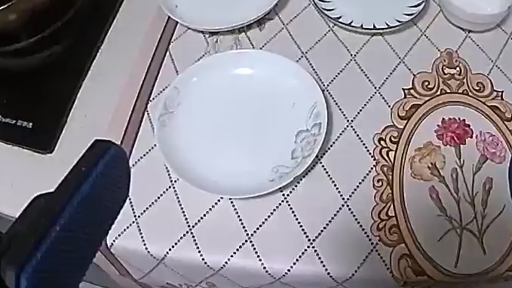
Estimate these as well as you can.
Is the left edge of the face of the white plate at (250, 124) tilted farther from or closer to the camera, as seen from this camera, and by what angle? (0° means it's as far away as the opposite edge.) Farther from the camera by 5 deg
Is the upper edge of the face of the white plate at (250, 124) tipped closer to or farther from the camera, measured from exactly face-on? Farther from the camera
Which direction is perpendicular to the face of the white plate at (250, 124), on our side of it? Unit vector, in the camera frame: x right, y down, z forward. x=-0.07, y=-0.45, z=-0.89
